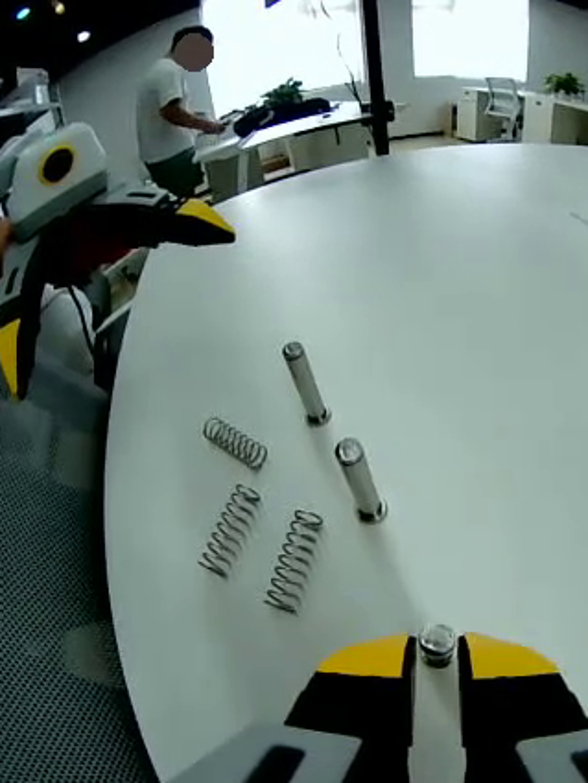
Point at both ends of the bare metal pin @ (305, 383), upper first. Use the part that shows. (290, 342) and (322, 424)
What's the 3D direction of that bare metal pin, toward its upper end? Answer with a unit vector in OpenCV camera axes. x=-0.30, y=-0.67, z=-0.68
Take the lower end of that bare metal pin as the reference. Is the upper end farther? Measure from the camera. no
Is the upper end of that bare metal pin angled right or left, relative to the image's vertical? left
